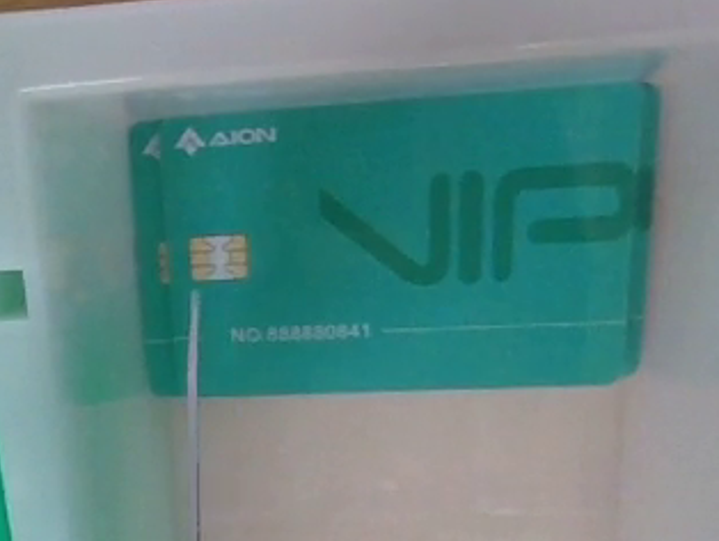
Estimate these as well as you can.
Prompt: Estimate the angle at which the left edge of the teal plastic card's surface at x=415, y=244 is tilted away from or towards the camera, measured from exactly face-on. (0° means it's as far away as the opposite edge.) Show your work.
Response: Normal (right, down, forward): x=0.03, y=0.12, z=-0.99
Result: Towards the camera by 5°

